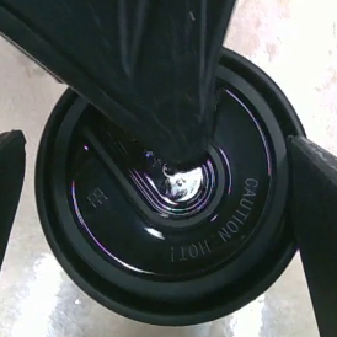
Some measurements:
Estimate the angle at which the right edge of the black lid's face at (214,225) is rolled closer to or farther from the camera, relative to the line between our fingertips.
4 degrees closer
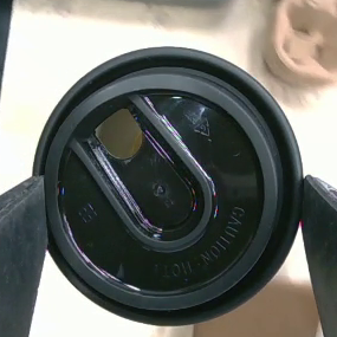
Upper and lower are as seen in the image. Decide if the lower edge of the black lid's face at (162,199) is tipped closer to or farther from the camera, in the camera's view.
Farther
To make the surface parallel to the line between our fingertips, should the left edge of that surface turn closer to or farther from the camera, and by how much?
Turn it 7 degrees closer to the camera
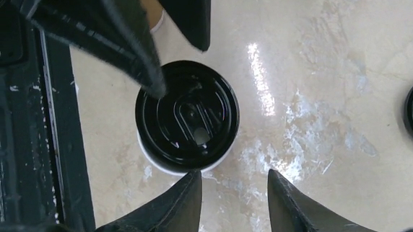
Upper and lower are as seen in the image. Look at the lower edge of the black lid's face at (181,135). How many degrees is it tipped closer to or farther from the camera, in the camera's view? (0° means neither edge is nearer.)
7 degrees closer
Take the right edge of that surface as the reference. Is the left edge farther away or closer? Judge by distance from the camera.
Farther away
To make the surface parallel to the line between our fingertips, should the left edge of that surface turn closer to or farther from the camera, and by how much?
Turn it 1 degree closer to the camera
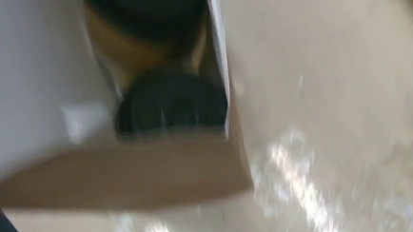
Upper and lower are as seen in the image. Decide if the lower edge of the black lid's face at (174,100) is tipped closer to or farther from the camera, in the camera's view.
Closer
